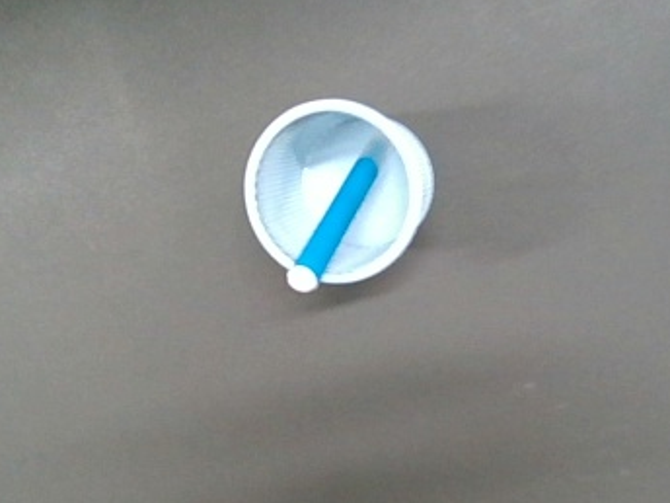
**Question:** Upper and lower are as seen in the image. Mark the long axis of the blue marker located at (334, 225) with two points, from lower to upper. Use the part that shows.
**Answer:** (296, 290) and (373, 159)

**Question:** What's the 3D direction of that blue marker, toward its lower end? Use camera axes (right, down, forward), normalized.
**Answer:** (-0.38, 0.66, -0.65)

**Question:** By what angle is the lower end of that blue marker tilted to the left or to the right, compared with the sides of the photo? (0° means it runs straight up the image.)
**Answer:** 31 degrees left.

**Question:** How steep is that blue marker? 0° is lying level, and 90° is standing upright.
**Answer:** 53 degrees.

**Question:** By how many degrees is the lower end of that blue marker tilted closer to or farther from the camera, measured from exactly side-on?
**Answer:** 43 degrees closer.

